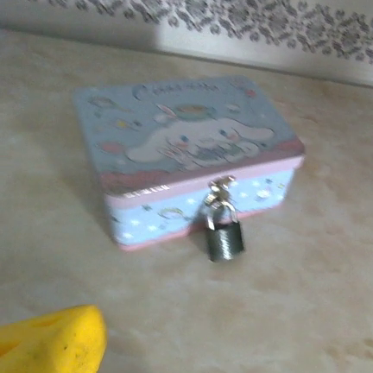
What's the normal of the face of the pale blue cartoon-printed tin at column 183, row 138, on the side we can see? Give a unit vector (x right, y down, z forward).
x=0.06, y=-0.66, z=-0.75
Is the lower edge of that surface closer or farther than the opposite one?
Closer
